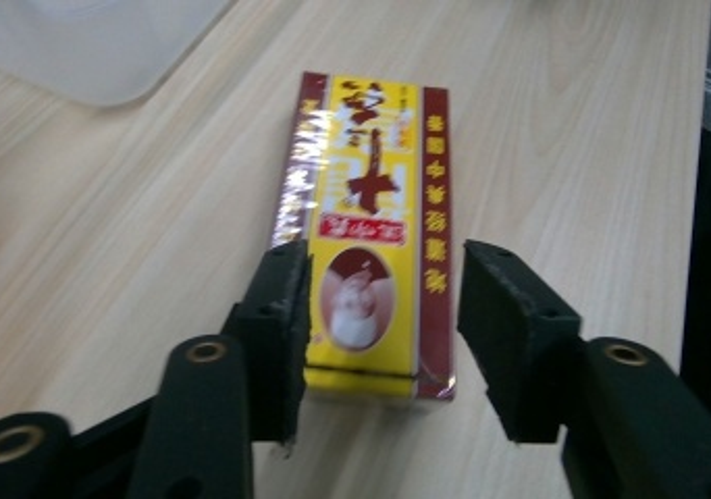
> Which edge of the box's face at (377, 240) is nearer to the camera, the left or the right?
left
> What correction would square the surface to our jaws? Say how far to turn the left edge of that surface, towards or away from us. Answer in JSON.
{"turn": "away", "degrees": 5}
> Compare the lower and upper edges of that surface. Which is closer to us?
lower
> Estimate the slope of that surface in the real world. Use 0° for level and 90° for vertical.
1 degree
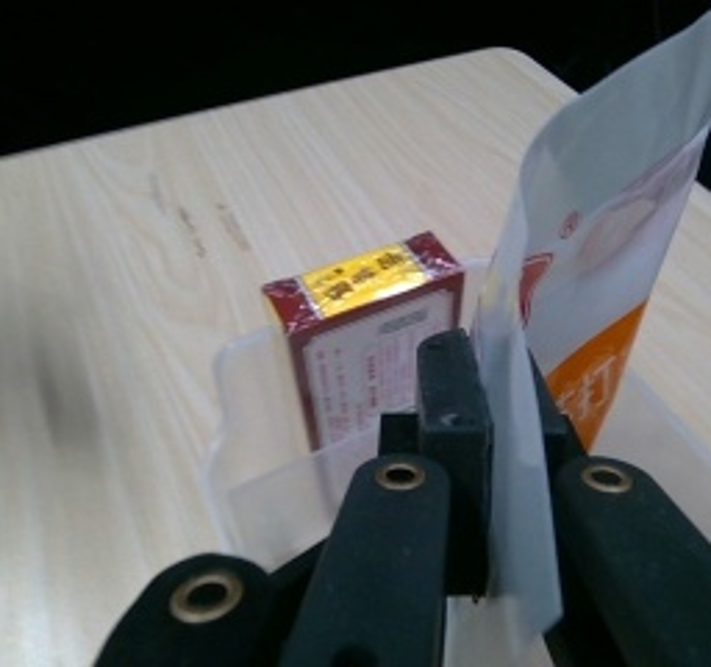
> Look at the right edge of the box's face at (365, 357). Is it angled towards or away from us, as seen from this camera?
away
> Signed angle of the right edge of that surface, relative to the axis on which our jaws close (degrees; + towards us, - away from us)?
-26
